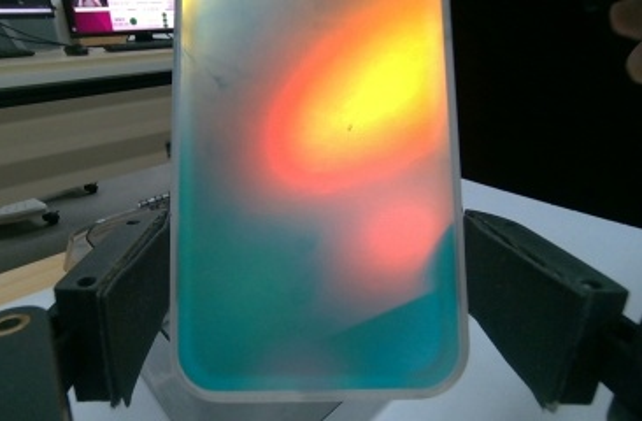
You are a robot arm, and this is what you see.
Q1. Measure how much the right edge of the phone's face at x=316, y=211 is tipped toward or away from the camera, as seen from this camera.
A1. 6° away from the camera.

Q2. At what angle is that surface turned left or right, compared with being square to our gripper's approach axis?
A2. 0°.

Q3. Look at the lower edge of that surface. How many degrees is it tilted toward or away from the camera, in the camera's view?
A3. 4° toward the camera.

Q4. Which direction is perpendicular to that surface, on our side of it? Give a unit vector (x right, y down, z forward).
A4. x=0.12, y=-0.08, z=-0.99

